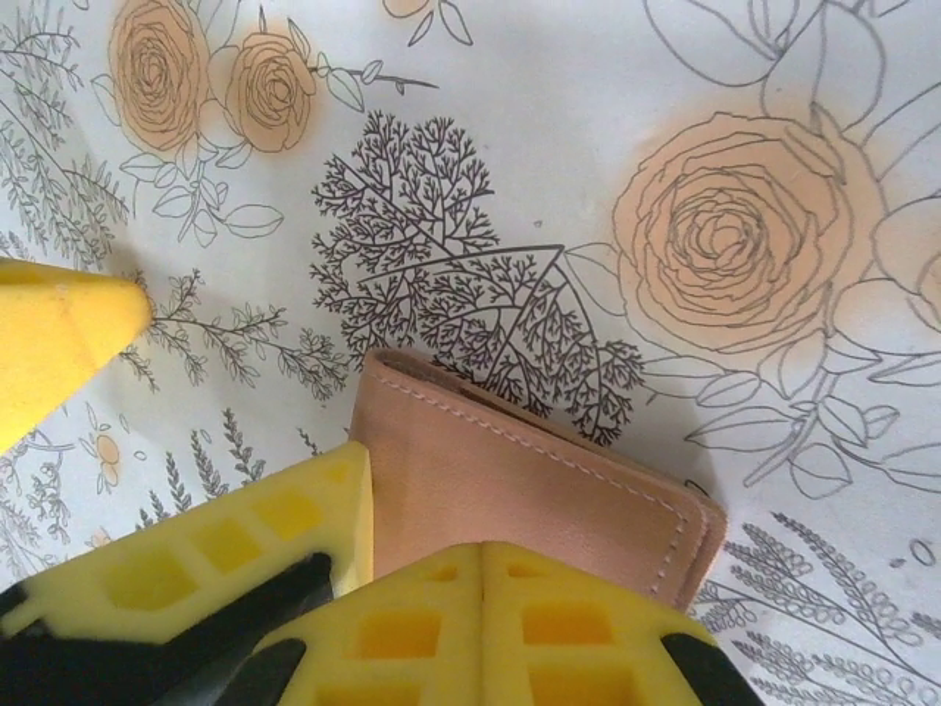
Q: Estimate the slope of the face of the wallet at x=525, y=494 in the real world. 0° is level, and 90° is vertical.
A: 5°
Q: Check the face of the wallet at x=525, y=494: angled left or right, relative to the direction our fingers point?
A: left
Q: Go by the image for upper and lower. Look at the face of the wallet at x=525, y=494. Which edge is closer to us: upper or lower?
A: upper
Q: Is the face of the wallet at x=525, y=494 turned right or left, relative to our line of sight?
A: left
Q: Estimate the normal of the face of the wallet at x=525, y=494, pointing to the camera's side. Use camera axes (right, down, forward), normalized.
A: (-0.46, 0.15, -0.88)
